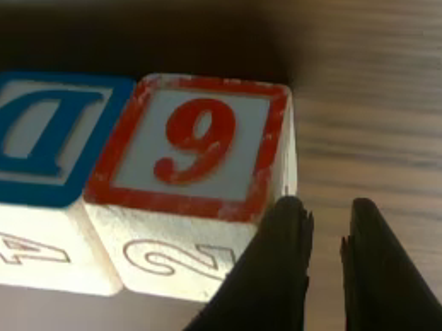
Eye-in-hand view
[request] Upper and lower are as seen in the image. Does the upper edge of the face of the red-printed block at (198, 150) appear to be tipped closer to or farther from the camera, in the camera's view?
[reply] Farther.
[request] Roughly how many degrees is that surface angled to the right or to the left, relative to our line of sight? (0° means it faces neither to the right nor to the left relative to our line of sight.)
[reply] 15° left.
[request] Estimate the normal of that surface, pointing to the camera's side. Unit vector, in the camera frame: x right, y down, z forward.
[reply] x=-0.19, y=-0.49, z=-0.85
